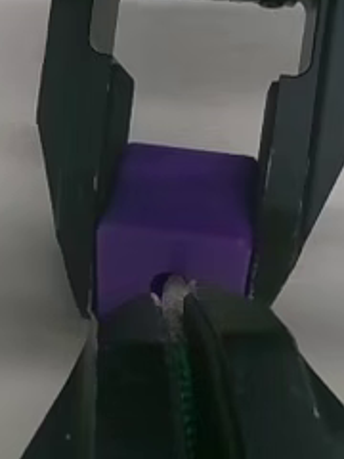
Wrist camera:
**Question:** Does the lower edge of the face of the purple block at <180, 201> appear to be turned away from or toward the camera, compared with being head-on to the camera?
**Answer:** Toward

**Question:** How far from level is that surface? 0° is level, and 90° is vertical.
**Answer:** 1°

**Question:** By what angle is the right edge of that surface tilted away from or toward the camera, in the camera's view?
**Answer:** 5° away

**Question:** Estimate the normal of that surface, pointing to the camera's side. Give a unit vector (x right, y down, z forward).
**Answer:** (0.05, -0.77, -0.64)

